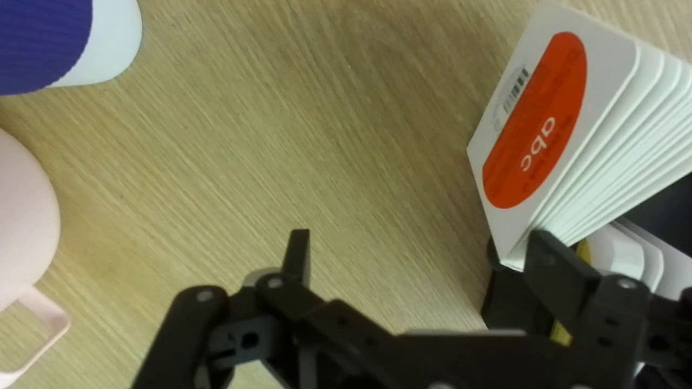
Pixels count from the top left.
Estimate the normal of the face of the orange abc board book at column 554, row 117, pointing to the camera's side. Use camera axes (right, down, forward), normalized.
[-0.97, -0.21, -0.12]
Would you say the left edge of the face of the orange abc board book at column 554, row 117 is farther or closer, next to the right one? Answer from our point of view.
Farther
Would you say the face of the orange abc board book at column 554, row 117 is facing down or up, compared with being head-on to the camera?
Up
